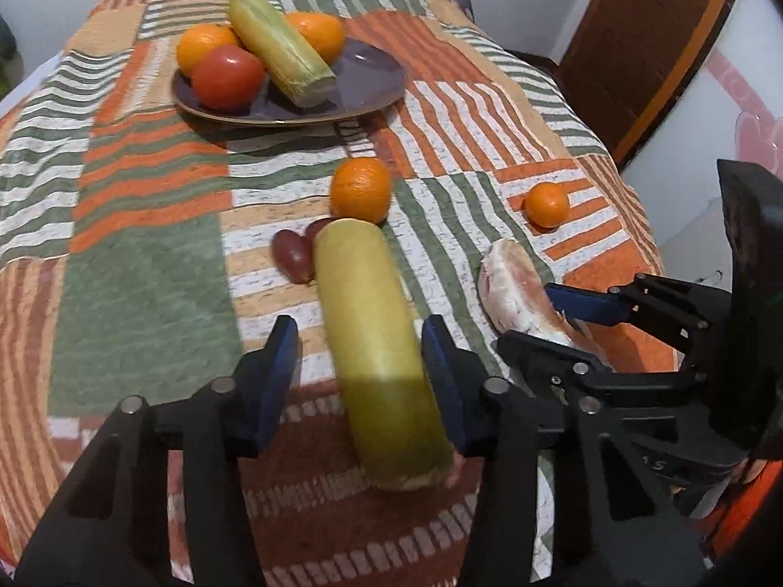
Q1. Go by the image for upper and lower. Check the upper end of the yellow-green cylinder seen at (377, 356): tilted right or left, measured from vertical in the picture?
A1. left

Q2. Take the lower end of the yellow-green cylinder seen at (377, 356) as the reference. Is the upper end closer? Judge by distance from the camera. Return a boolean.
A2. false

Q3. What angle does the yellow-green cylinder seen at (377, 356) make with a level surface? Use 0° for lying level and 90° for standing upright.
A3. 4 deg

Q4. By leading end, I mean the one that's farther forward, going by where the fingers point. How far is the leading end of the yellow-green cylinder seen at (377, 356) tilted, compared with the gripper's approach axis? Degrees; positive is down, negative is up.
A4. -42

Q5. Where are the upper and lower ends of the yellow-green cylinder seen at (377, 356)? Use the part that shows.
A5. (340, 219) and (416, 489)

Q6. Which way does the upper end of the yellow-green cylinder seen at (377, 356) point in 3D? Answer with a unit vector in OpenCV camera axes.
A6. [-0.29, -0.89, 0.36]

